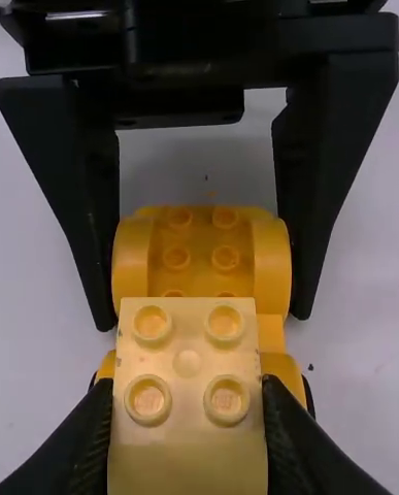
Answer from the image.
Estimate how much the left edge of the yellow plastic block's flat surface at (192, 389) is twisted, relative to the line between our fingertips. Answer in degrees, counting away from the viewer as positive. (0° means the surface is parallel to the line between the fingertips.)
2
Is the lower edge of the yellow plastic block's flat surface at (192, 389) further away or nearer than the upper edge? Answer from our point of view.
Nearer.
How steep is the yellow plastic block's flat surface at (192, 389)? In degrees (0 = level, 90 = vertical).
1°.
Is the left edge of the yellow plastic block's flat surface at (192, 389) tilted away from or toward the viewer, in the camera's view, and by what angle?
2° away.
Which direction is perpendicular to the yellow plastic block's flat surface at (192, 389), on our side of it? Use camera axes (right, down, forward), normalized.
x=-0.01, y=-0.52, z=-0.86
